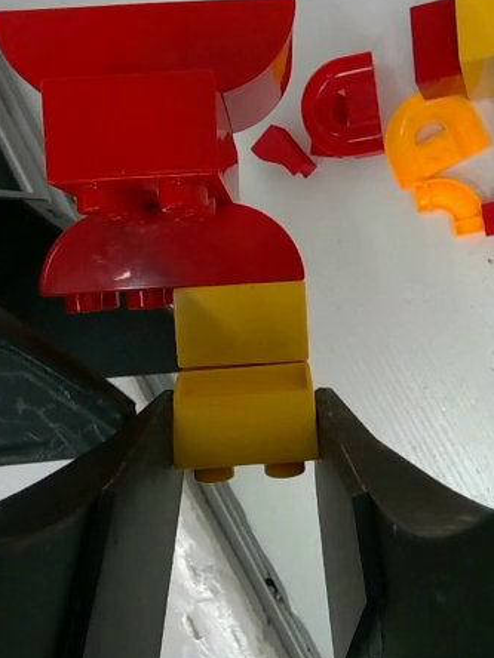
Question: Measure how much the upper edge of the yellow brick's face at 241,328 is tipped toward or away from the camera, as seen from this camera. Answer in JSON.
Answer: {"direction": "toward", "degrees": 3}

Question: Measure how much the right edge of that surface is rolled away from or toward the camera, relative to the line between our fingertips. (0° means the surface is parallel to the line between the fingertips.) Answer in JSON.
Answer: {"direction": "none", "degrees": 0}

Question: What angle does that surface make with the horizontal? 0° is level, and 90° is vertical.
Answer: 31 degrees.

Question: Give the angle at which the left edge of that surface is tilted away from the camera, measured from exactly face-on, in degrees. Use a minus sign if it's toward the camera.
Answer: 3

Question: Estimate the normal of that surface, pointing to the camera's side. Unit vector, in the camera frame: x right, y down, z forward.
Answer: x=-0.04, y=0.05, z=-1.00

